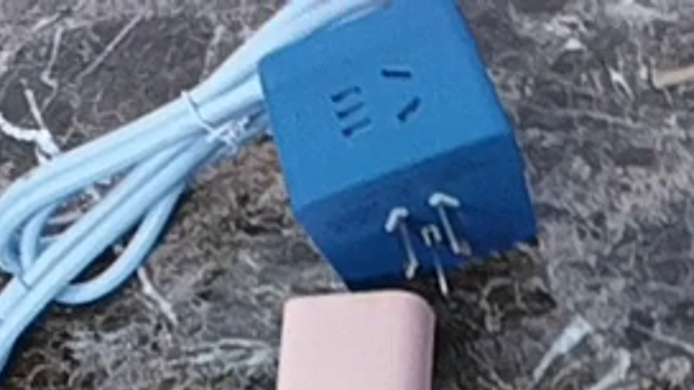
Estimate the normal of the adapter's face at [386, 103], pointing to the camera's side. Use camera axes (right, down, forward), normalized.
x=-0.32, y=-0.48, z=-0.81

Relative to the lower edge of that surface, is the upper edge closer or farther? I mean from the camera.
farther

